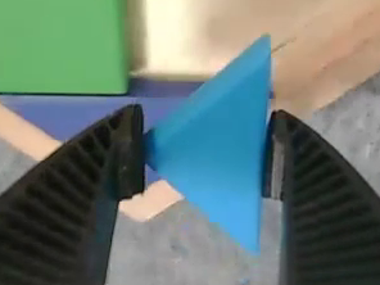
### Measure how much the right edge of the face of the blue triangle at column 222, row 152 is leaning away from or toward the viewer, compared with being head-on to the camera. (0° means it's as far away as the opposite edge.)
toward the viewer by 8°

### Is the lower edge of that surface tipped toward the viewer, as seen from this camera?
nope

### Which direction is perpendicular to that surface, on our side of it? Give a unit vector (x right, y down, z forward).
[-0.16, 0.54, -0.83]

